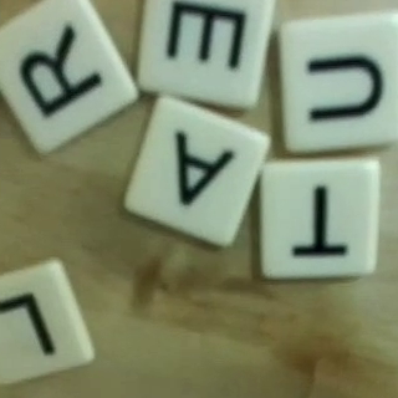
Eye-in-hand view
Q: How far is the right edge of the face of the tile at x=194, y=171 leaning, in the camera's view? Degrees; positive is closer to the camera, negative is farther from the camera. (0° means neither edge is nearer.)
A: 6
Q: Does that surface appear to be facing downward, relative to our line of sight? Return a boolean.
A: True
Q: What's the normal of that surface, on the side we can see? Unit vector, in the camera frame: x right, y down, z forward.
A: (-0.10, 0.18, -0.98)
